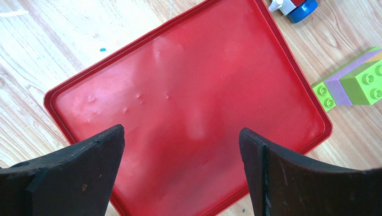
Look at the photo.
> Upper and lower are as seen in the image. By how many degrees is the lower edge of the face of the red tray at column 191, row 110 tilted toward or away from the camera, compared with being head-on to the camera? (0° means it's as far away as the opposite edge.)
Away by 2°
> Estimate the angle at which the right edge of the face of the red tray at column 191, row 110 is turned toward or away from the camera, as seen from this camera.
Away by 6°
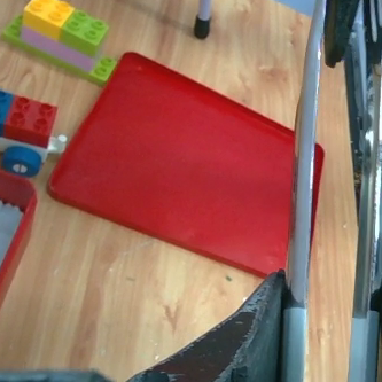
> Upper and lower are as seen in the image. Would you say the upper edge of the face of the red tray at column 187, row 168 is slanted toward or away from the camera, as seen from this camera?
Away
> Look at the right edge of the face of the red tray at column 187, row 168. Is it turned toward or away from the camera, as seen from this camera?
Away
